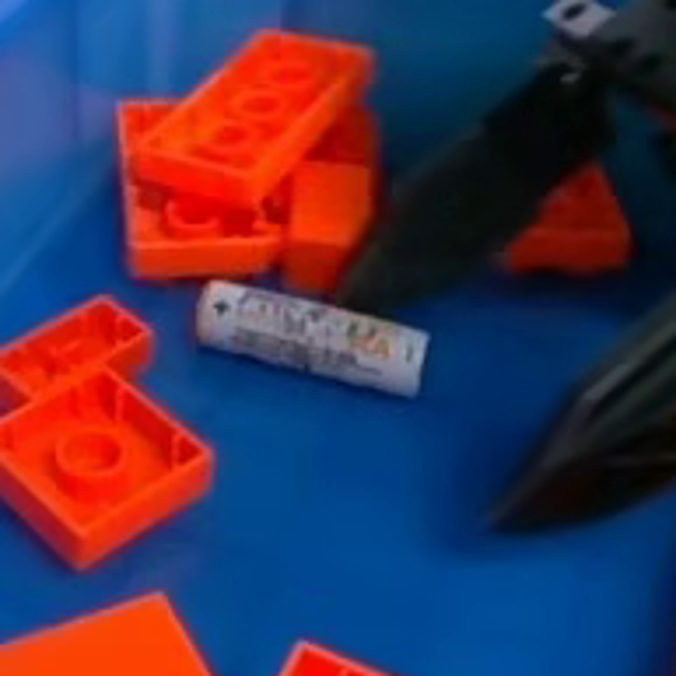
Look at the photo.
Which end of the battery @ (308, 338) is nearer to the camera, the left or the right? the right end
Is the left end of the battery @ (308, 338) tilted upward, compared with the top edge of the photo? yes
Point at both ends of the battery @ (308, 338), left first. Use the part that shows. (195, 309) and (423, 368)
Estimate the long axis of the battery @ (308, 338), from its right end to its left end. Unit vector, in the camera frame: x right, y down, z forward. [-0.96, -0.24, 0.16]
